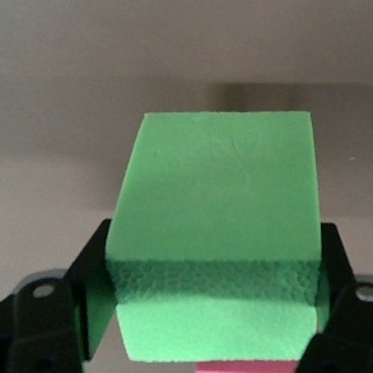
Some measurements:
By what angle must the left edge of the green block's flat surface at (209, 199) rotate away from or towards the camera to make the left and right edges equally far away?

Turn it 5° towards the camera

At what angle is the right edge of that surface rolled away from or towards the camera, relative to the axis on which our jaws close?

0°

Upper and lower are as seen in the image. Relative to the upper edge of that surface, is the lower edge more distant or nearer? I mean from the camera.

Nearer

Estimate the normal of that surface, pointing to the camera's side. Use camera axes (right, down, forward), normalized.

x=-0.11, y=-0.63, z=-0.77

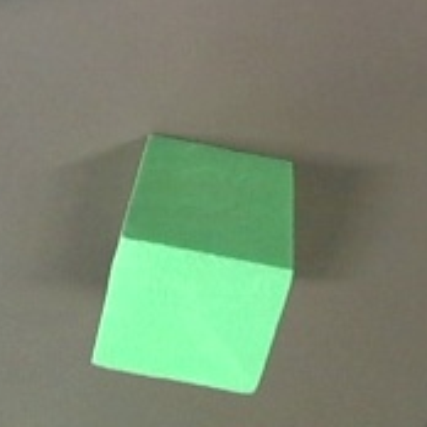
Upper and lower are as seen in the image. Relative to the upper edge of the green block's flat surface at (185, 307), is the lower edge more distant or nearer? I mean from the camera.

More distant

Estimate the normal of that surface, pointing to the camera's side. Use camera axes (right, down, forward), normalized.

x=-0.05, y=0.65, z=-0.76

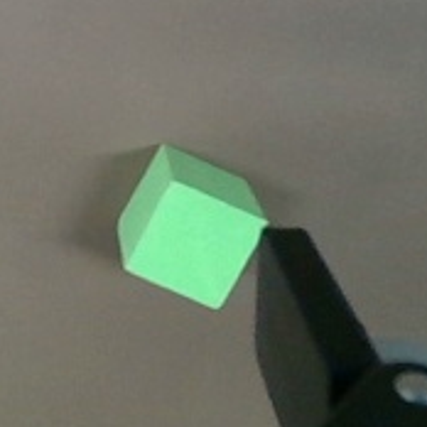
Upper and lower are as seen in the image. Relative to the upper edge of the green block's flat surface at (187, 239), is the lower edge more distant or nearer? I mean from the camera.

More distant

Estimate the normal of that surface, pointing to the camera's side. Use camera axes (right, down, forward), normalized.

x=0.20, y=0.42, z=-0.88

